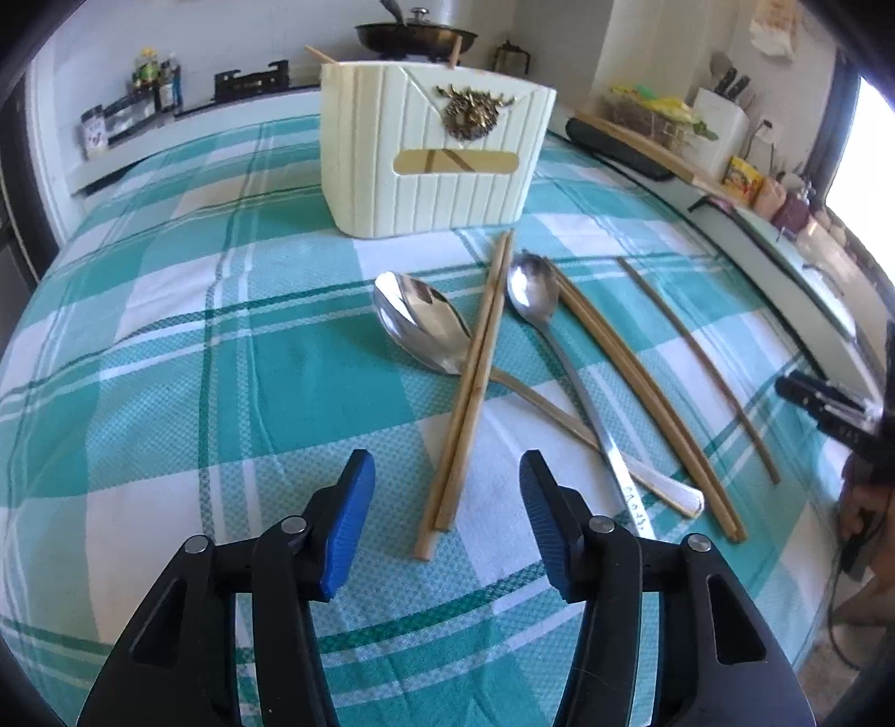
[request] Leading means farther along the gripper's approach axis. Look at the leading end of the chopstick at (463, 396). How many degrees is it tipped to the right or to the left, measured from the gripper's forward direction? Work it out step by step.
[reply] Ends: upper (504, 231); lower (418, 559)
Axis, lower to upper (right, down, forward): x=0.24, y=-0.76, z=0.60
Fingers: x=-0.02, y=-0.25, z=0.97
Result: 18 degrees to the right
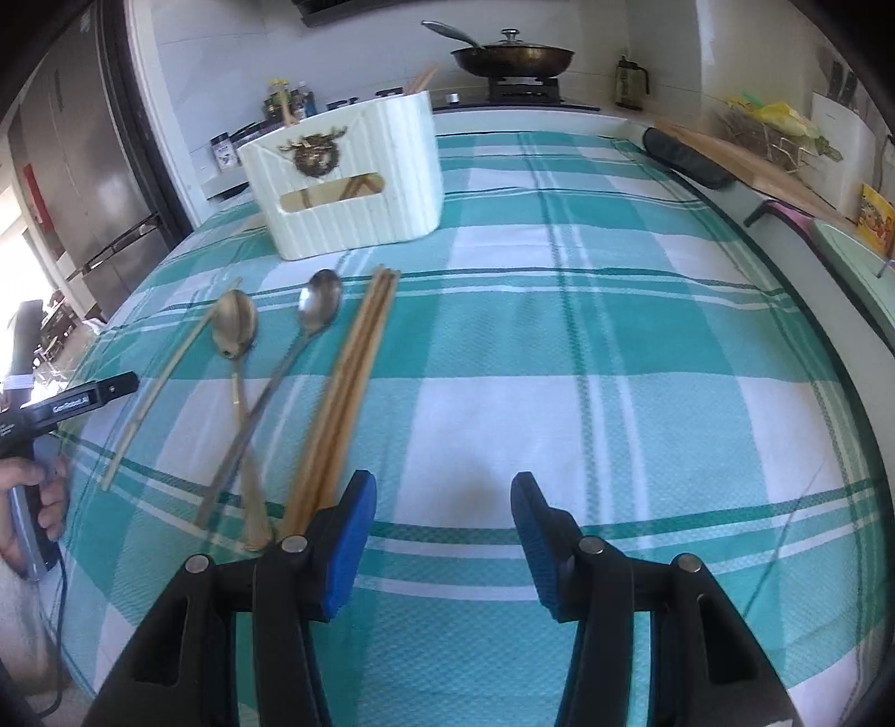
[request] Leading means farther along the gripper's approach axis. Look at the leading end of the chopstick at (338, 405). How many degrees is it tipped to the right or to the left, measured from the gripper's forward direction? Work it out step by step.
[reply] Ends: upper (393, 271); lower (295, 542)
Axis, lower to upper (right, down, forward): x=0.12, y=-0.74, z=0.66
Fingers: x=-0.02, y=-0.19, z=0.98
Result: 9 degrees to the right
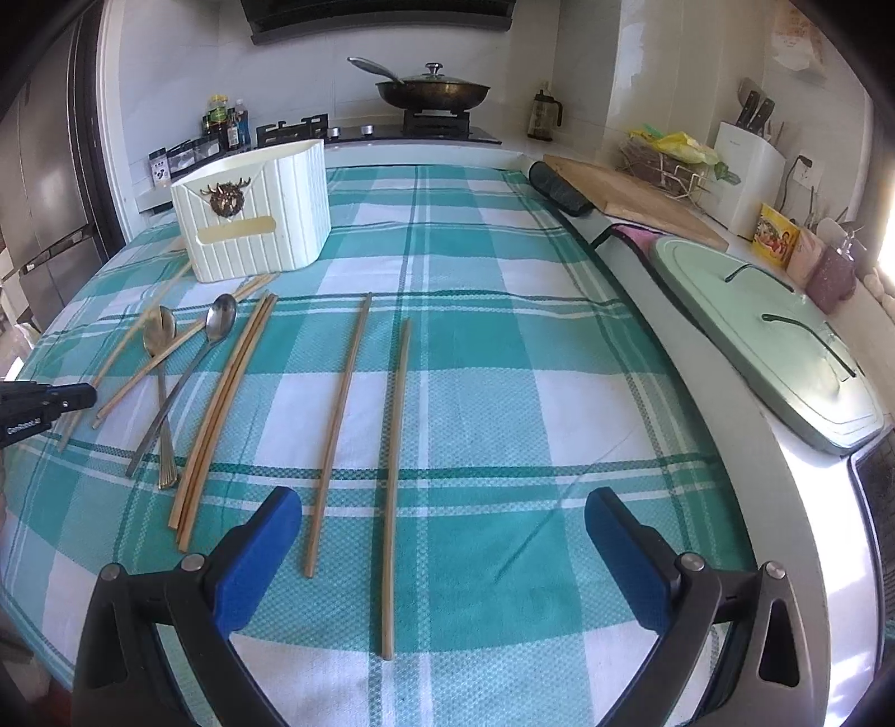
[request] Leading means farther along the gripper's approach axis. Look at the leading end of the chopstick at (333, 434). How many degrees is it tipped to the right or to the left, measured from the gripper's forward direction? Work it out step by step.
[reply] Ends: upper (369, 292); lower (309, 578)
Axis, lower to upper (right, down, forward): x=-0.01, y=-0.70, z=0.71
Fingers: x=-0.02, y=-0.19, z=0.98
Result: 0 degrees
